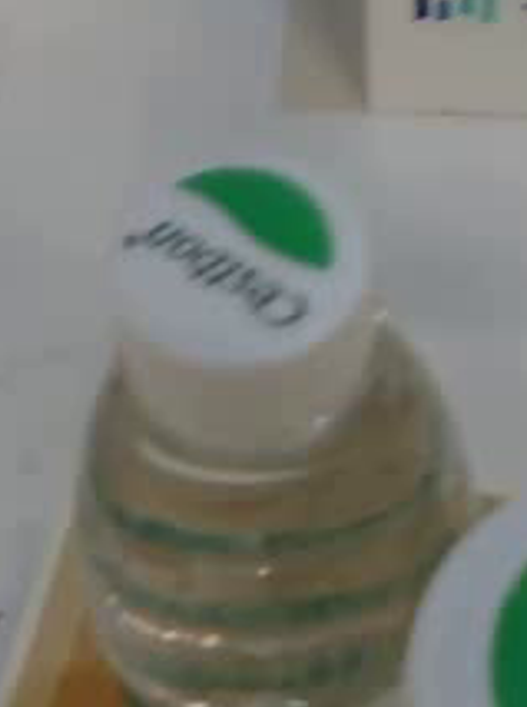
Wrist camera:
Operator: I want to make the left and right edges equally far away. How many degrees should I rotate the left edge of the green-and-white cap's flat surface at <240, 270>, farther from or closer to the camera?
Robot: Turn it closer to the camera by 4°
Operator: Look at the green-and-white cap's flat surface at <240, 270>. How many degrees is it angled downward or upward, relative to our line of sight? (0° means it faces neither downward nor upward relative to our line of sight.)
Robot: Up by 29°
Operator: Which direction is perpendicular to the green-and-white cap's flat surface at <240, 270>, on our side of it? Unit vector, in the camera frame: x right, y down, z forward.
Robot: x=-0.05, y=-0.45, z=-0.89
